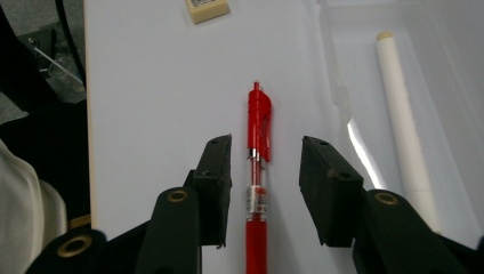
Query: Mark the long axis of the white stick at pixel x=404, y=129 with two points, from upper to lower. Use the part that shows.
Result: x=382, y=32 and x=429, y=233
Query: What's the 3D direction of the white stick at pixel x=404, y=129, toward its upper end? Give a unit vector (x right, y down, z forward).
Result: [0.05, -0.92, 0.40]
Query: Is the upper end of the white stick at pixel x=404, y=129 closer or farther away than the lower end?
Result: farther away
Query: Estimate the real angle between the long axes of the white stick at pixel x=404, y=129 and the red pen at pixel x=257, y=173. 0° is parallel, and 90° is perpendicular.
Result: 1°
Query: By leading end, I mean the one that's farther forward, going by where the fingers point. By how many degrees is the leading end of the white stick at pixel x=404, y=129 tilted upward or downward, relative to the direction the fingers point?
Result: up by 49°
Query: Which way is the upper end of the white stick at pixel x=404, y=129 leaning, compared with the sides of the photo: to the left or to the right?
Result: left
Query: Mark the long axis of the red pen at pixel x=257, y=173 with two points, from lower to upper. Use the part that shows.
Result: x=254, y=273 and x=260, y=82
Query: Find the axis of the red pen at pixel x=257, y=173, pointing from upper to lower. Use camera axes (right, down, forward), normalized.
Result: [-0.06, 0.91, -0.41]
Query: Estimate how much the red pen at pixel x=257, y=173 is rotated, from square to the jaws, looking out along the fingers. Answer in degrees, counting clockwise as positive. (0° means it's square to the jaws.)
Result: 4
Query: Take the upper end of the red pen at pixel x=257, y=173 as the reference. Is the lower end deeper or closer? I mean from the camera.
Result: closer
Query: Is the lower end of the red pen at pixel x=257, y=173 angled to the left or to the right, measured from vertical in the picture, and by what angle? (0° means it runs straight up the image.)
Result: left by 2°
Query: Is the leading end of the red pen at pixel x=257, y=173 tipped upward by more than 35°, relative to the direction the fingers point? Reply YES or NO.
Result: YES
